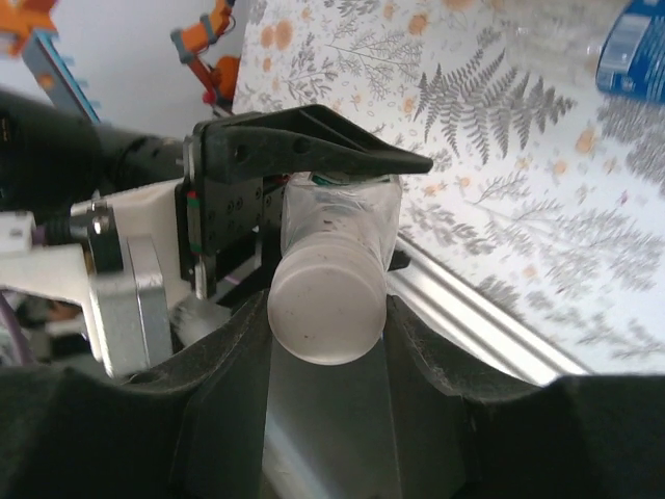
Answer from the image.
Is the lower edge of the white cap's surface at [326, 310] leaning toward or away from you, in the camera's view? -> away
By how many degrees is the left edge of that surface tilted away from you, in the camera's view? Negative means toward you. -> 2
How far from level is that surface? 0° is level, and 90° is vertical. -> 46°
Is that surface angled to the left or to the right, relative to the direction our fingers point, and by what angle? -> 1° left
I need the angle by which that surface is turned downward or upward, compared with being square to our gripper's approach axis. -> 33° up
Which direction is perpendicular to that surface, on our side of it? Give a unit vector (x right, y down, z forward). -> [-0.02, 0.28, -0.96]
